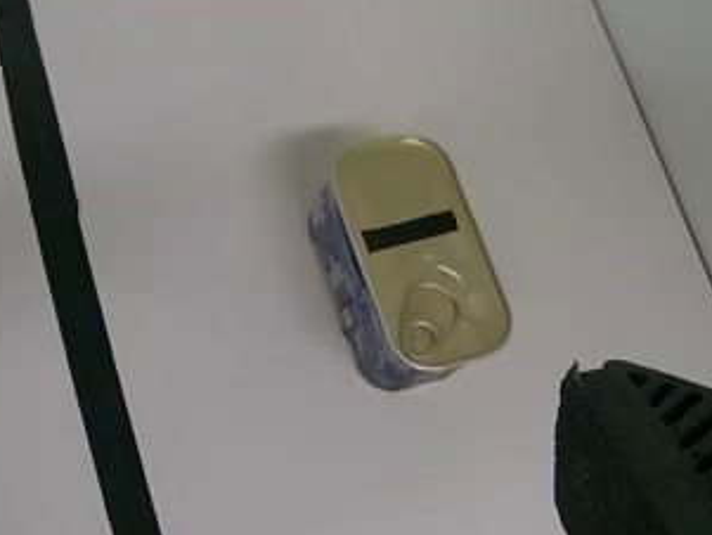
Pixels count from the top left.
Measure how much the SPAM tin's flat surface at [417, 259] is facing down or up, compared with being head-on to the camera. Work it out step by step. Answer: Normal (right, down, forward): x=0.26, y=-0.36, z=-0.90
Result: up by 23 deg
